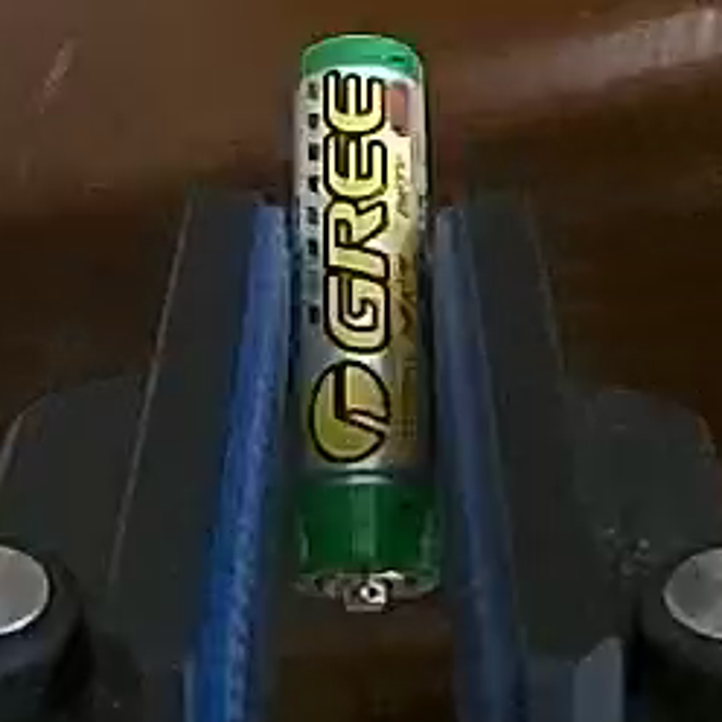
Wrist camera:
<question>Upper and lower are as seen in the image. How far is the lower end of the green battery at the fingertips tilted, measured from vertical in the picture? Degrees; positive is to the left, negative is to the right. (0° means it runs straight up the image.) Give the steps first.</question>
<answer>Ends: lower <361, 610>; upper <367, 36>
Result: 1</answer>
